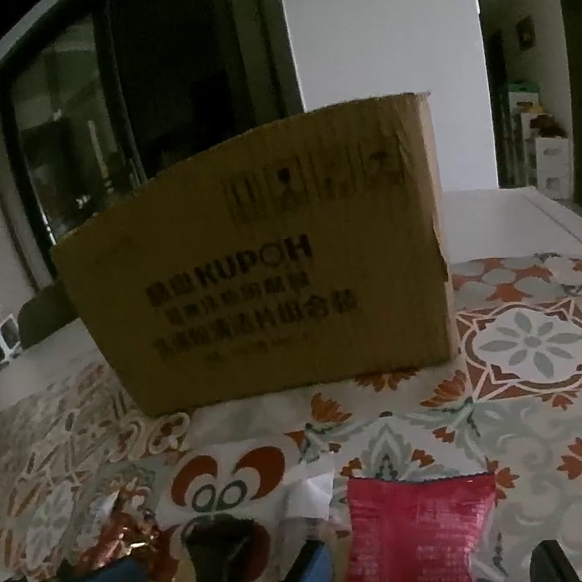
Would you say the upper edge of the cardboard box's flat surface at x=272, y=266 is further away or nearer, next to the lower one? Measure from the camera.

Nearer

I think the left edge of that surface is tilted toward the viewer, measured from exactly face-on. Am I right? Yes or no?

No

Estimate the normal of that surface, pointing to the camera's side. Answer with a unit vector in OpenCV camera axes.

x=-0.22, y=0.47, z=-0.86

